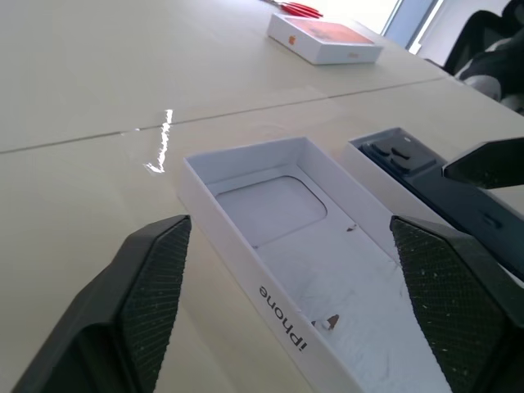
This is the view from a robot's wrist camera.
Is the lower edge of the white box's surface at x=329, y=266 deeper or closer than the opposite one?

Closer.

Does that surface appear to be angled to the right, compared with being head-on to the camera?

Yes.

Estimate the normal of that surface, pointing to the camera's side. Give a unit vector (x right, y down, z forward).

x=0.31, y=-0.71, z=-0.64

